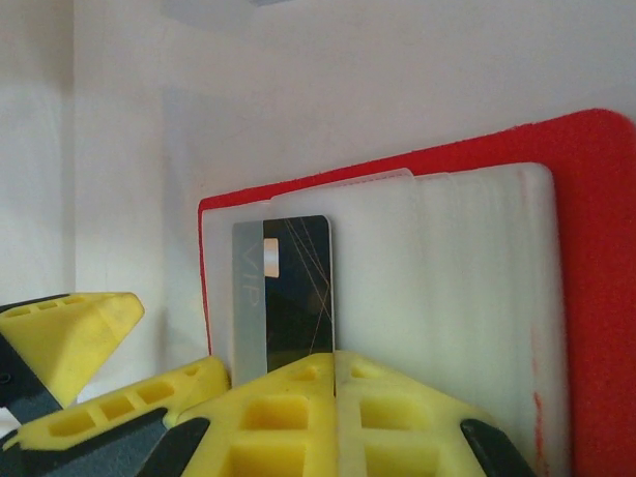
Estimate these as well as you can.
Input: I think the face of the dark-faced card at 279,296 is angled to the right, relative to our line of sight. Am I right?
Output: no
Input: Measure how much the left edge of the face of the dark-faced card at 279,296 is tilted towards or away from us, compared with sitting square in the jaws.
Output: 51 degrees away
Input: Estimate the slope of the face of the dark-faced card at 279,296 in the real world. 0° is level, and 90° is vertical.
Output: 3 degrees
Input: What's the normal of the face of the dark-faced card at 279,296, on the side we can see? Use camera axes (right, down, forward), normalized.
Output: (-0.80, -0.03, -0.60)
